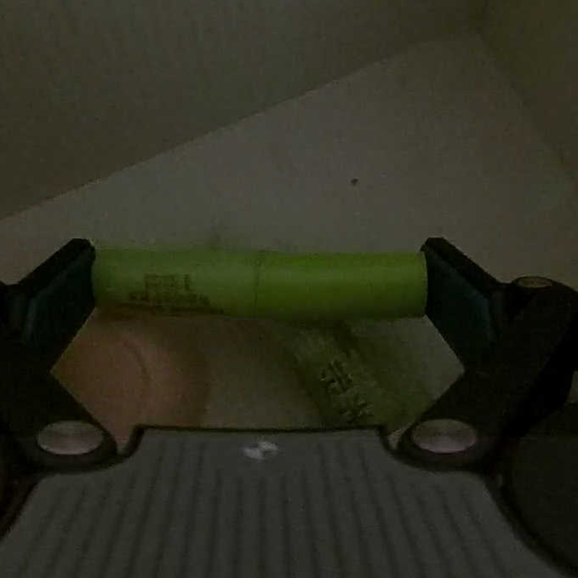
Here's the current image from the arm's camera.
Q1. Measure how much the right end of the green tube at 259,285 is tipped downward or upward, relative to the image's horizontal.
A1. Down by 2°.

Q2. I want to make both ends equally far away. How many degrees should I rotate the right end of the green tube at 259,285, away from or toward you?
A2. Turn it away from me by 6°.

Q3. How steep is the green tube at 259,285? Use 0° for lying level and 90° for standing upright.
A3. 4°.

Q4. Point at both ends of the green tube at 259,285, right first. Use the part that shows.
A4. 426,287 and 92,273

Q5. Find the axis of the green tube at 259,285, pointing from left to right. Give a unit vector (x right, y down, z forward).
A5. [1.00, 0.04, -0.05]

